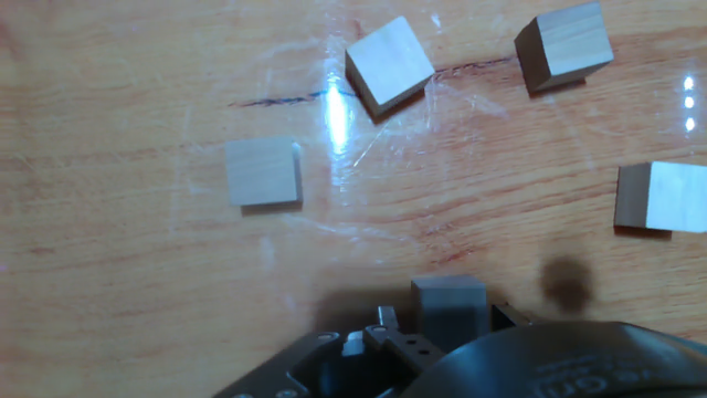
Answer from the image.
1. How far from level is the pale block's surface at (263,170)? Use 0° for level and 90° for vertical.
2 degrees.
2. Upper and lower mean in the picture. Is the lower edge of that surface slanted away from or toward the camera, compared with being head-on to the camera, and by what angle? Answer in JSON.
{"direction": "toward", "degrees": 3}
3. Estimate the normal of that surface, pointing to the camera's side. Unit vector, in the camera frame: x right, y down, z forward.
x=-0.01, y=0.00, z=-1.00
